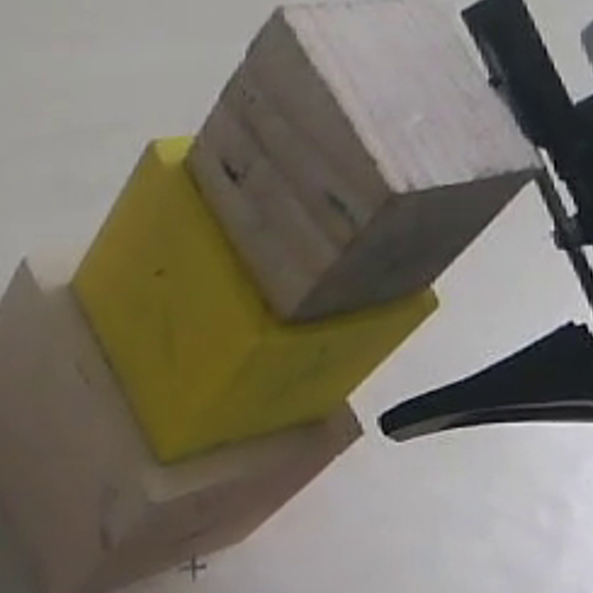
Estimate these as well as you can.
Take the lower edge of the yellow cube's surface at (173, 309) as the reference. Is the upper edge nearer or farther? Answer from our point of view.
Nearer
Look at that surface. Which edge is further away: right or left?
Left
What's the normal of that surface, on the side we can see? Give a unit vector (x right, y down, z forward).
(-0.74, 0.12, -0.66)
